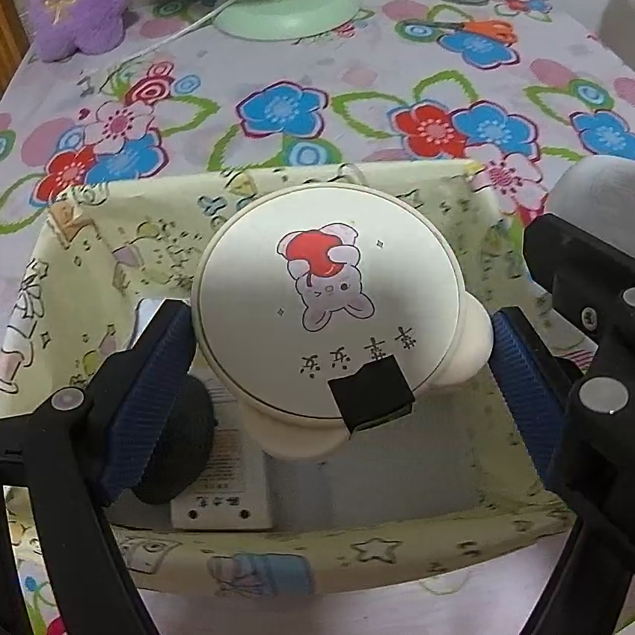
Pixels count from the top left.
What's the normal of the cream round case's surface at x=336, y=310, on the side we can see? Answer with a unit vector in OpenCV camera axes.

x=-0.01, y=-0.39, z=-0.92

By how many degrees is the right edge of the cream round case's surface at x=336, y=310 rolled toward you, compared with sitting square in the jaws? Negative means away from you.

-1

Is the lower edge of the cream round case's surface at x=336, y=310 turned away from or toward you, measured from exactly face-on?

toward

